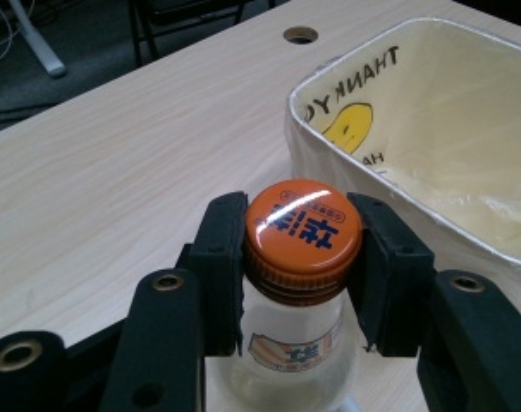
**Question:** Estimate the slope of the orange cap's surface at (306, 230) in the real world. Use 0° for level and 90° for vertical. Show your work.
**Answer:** Normal (right, down, forward): (-0.01, -0.67, -0.74)
Up: (-0.02, -0.60, -0.80)
Result: 5°.

